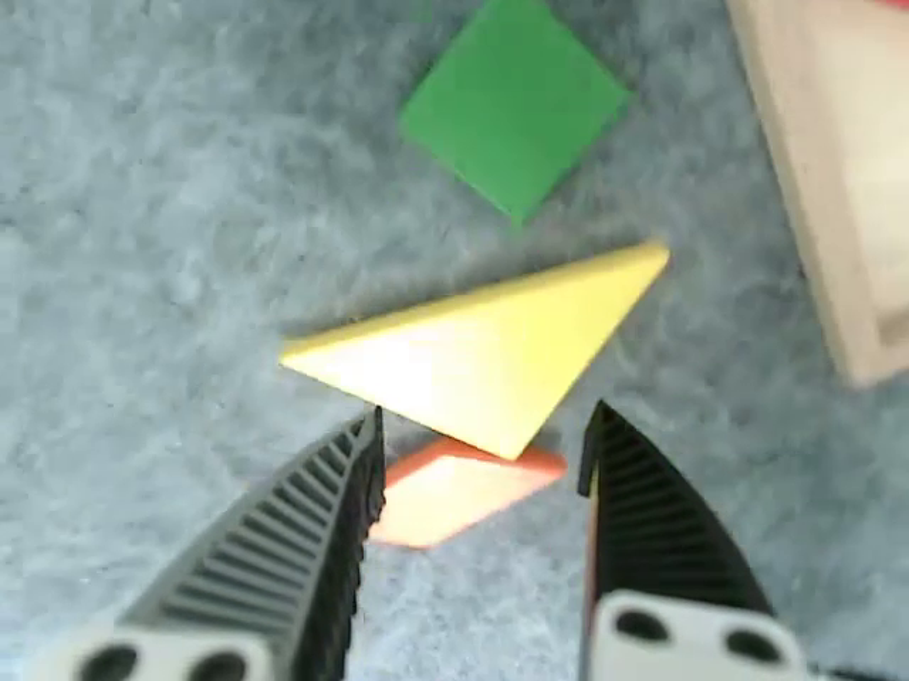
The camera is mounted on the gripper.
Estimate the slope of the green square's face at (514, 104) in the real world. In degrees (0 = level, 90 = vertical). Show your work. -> Normal (right, down, forward): (0.02, 0.44, -0.90)
Up: (0.08, 0.47, -0.88)
Result: 4 degrees
